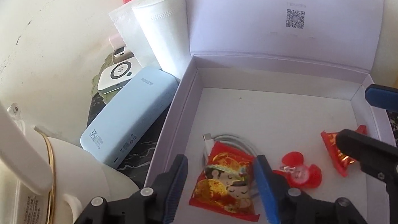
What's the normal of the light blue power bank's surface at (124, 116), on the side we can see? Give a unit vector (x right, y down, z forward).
[-0.17, -0.55, -0.82]
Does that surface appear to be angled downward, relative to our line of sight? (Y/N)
N
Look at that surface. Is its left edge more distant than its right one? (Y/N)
Y
